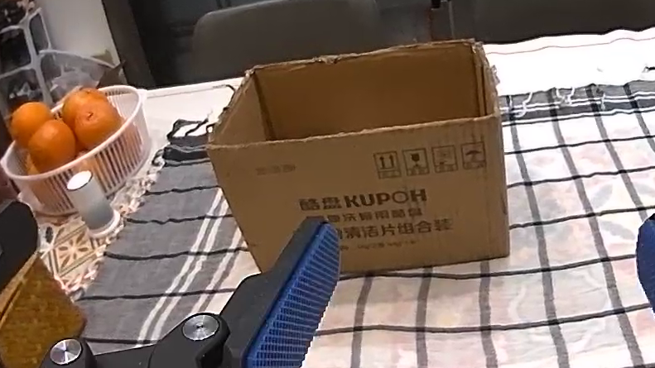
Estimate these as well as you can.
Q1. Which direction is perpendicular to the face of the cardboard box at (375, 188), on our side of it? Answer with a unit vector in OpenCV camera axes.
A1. [-0.16, 0.64, -0.76]

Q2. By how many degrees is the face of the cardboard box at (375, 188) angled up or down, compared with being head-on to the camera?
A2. down by 40 degrees

